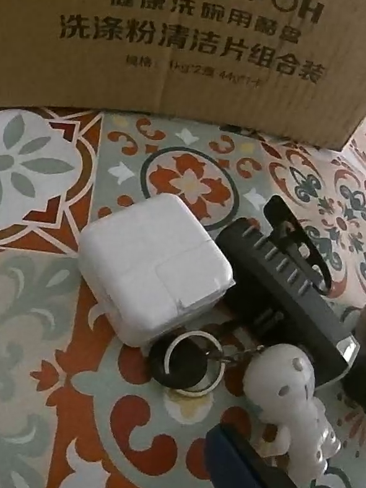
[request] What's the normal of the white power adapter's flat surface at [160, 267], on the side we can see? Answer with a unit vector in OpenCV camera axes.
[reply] (0.24, -0.50, -0.84)
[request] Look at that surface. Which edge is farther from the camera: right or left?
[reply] The right edge
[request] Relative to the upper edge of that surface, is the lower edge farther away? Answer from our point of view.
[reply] No
